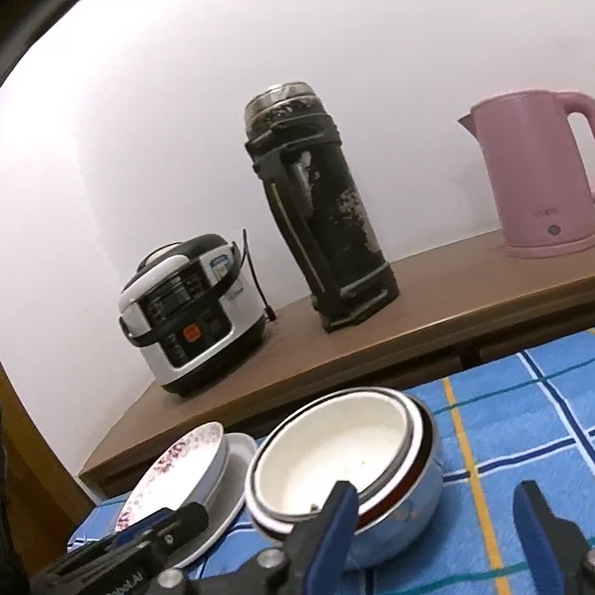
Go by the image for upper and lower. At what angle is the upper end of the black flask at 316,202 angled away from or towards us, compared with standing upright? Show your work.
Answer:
Ends: upper 273,86; lower 364,320
Axis, lower to upper (right, down, forward): x=-0.43, y=-0.89, z=-0.15
Up: x=-0.44, y=-0.88, z=-0.17
Result: Away from us by 1°.
